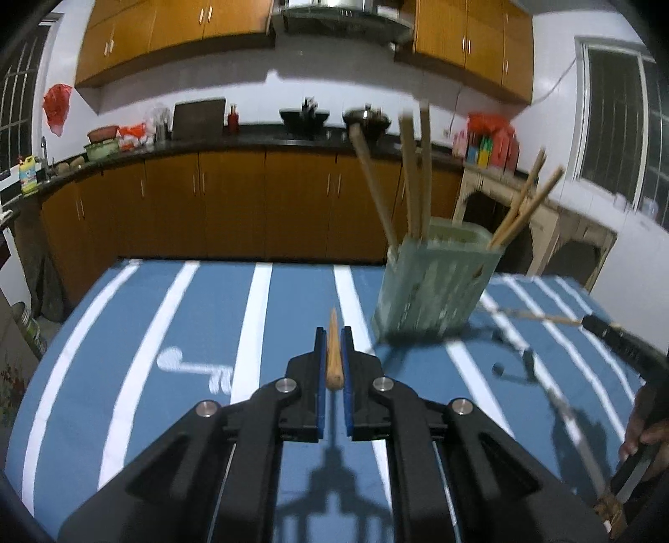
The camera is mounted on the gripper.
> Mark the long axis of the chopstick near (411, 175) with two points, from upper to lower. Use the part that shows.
(403, 113) and (415, 238)
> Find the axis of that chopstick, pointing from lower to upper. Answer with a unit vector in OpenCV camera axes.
(-0.26, -0.61, -0.75)
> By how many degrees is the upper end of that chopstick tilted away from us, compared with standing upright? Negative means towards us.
-25
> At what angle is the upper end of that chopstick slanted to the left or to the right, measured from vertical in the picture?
5 deg to the left.
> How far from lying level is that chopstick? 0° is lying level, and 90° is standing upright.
62 deg.
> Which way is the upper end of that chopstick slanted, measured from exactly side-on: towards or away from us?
Towards us.
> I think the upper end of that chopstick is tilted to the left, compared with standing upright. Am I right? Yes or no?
Yes.
